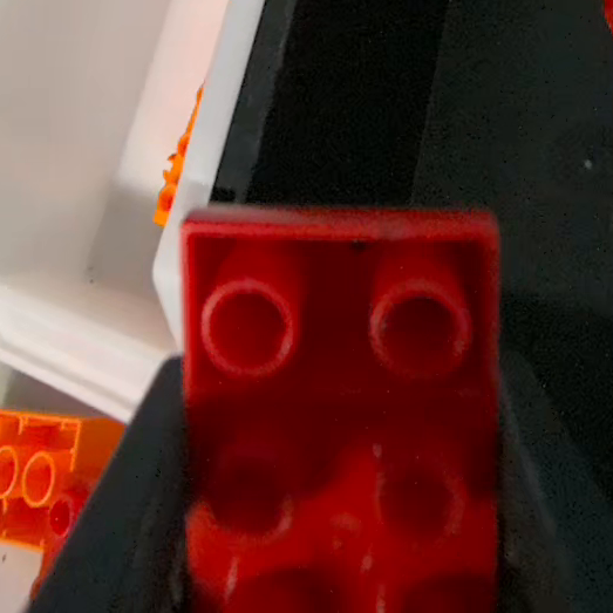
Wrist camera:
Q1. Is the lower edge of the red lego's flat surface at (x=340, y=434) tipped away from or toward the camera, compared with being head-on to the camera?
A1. away

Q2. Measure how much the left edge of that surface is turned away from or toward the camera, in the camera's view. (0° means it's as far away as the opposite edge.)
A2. 2 deg away

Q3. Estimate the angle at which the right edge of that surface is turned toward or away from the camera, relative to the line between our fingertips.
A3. 3 deg toward

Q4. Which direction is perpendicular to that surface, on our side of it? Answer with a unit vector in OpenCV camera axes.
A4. (-0.08, 0.32, -0.94)

